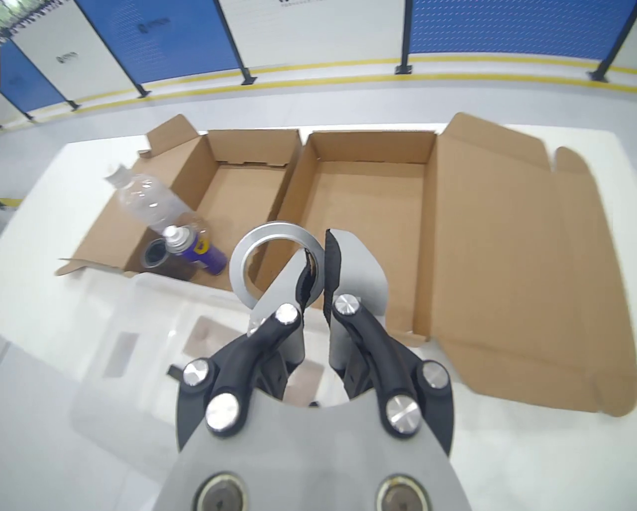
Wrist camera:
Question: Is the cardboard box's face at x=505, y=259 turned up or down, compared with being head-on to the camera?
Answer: up

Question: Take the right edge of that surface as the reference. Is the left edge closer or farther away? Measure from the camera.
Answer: closer

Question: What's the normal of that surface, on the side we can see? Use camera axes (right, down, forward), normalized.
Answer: (0.11, -0.36, -0.93)

